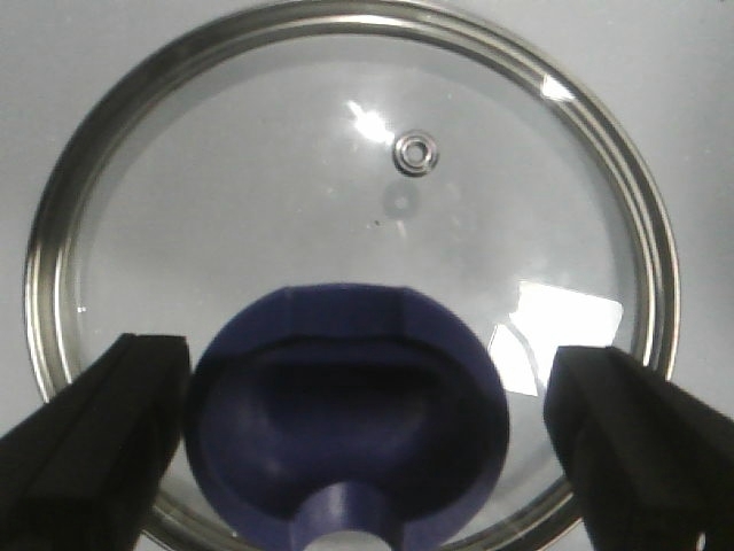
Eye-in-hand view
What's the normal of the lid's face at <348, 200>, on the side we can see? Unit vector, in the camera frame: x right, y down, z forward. (0.00, 0.28, -0.96)
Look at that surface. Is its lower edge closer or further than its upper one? further
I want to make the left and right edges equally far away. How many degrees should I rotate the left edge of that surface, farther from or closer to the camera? turn it closer to the camera by 2 deg
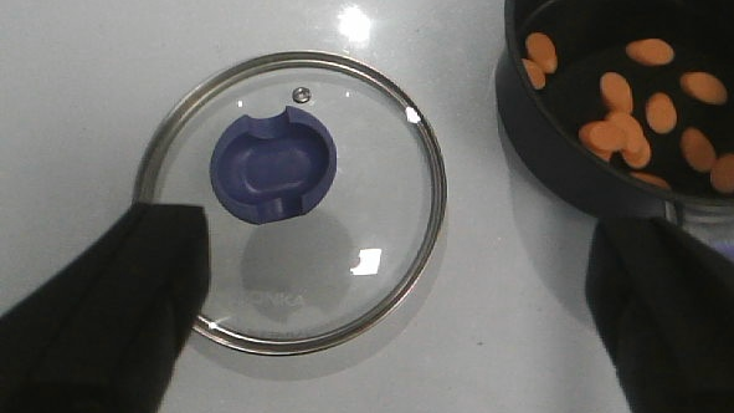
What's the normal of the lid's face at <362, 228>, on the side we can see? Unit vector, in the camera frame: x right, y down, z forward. (-0.04, -0.22, -0.97)
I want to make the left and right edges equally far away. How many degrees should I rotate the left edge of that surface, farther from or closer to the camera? turn it closer to the camera by 3 deg
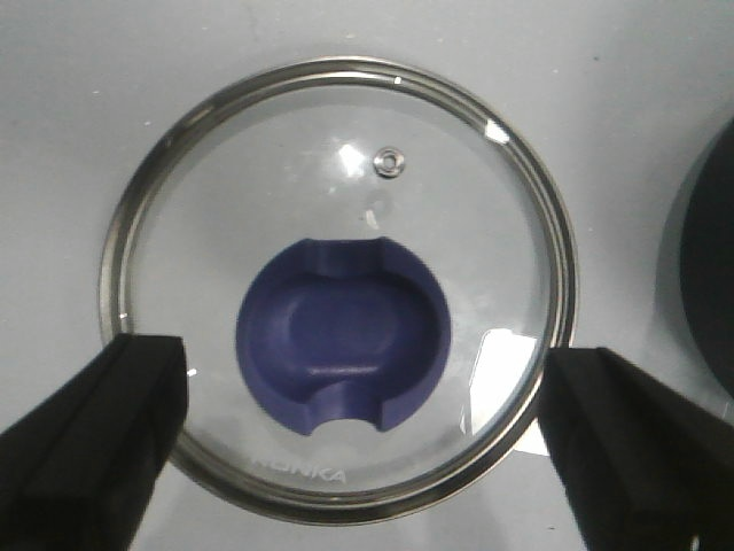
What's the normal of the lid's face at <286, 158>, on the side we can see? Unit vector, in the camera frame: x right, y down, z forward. (0.06, 0.17, -0.98)
